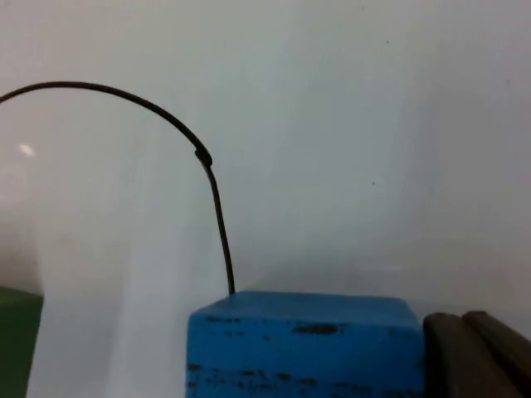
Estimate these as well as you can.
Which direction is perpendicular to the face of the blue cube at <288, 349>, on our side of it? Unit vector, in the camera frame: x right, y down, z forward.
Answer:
[-0.26, -0.18, -0.95]
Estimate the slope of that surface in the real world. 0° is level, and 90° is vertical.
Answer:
5°
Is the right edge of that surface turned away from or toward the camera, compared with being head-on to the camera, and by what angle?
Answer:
12° toward the camera
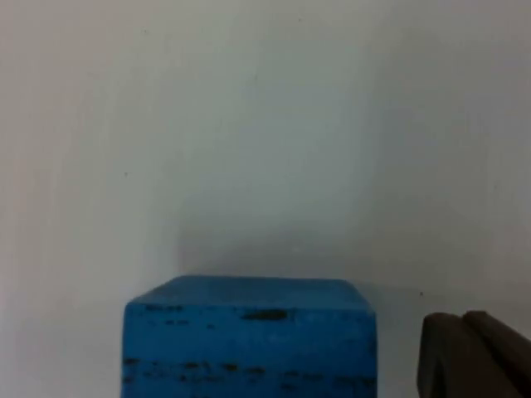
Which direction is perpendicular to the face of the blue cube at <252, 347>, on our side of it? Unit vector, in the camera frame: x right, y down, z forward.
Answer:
[-0.08, -0.10, -0.99]
